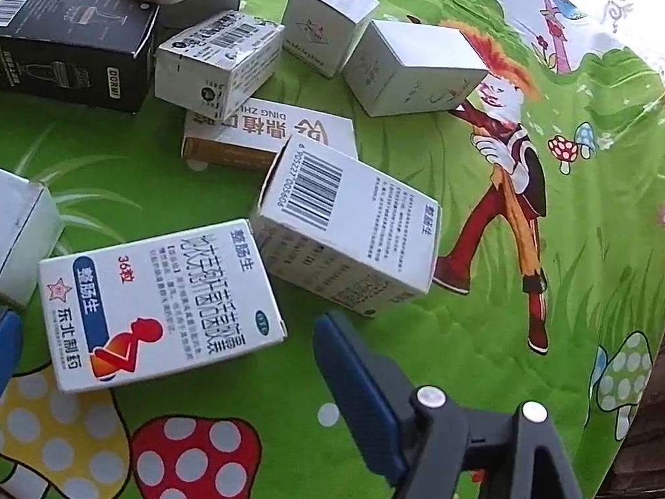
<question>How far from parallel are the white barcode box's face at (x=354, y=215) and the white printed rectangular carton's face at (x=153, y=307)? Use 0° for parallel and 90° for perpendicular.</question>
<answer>1°.</answer>
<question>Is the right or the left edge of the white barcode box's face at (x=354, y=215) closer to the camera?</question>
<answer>Left.</answer>
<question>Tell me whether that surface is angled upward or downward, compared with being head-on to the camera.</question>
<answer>Up.</answer>
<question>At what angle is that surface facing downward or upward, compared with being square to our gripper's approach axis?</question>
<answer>42° up.</answer>
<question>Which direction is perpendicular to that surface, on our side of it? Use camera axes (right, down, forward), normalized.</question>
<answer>(0.42, -0.34, -0.84)</answer>
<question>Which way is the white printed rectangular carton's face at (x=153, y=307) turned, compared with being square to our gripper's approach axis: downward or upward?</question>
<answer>Up.</answer>
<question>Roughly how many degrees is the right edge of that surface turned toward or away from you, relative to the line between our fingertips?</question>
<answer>4° away.</answer>
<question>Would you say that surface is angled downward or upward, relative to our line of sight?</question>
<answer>Up.</answer>
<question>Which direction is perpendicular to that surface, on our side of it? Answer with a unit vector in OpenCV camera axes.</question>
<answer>(0.43, -0.32, -0.84)</answer>
